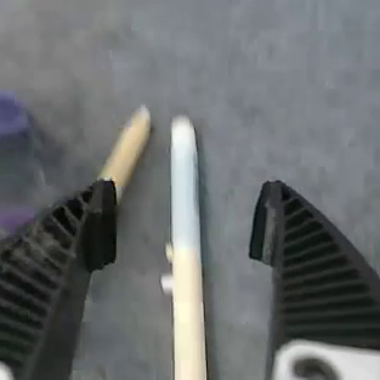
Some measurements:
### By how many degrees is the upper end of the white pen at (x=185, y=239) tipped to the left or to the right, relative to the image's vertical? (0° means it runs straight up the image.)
To the left by 1°

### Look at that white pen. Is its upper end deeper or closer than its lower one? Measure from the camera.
Deeper

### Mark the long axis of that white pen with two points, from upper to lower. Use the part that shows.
(x=183, y=116) and (x=188, y=379)

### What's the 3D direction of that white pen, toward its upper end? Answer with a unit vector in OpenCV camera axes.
[-0.02, -0.92, 0.38]

